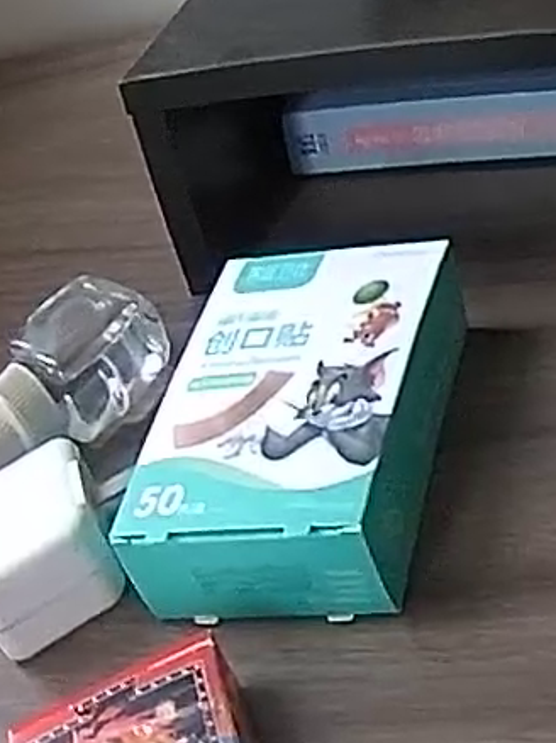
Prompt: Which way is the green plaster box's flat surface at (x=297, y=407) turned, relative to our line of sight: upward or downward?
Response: Up

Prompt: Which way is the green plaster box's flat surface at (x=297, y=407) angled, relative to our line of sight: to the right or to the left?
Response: Left

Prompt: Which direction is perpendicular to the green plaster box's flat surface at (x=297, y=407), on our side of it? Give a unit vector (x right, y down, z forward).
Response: [-0.32, -0.73, -0.60]

